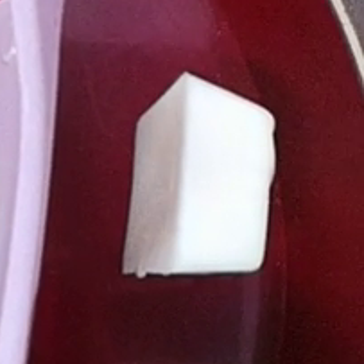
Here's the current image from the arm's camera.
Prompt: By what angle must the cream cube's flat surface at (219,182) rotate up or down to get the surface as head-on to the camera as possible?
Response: Turn it down by 10°

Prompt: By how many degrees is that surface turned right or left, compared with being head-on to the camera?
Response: Right by 28°

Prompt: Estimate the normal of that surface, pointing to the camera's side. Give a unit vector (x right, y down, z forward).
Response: [0.41, -0.16, -0.90]

